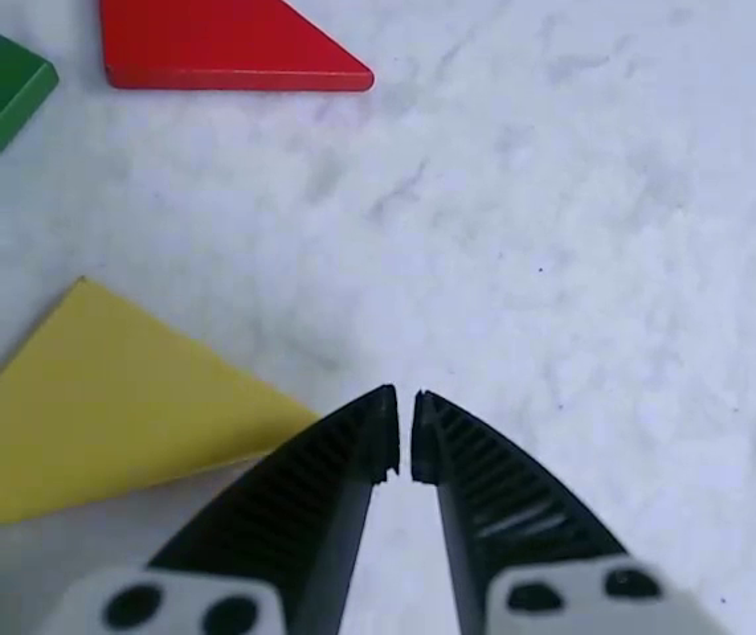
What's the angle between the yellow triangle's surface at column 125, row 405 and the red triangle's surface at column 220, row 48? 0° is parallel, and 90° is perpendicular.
3 degrees

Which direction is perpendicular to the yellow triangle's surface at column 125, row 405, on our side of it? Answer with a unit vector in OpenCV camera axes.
[0.21, -0.20, -0.96]

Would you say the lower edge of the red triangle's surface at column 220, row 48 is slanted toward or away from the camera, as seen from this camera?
toward

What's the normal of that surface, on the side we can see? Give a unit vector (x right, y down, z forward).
[0.19, -0.25, -0.95]

